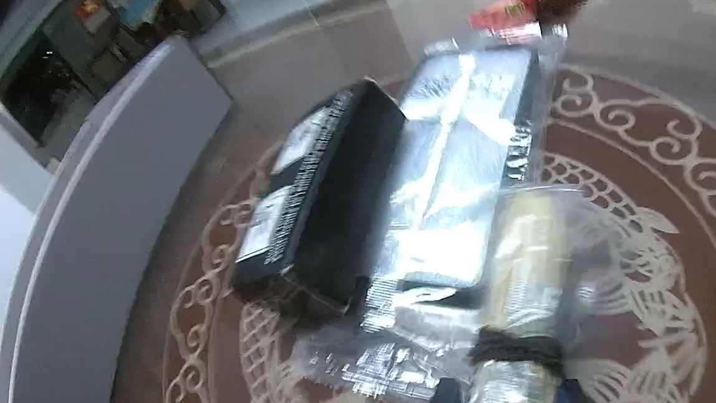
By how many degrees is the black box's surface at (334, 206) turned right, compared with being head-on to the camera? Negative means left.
39

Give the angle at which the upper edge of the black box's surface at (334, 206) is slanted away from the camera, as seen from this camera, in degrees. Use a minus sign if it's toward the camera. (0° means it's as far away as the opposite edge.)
13

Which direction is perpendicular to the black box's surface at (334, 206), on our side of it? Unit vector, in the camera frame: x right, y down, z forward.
[0.67, -0.18, -0.72]

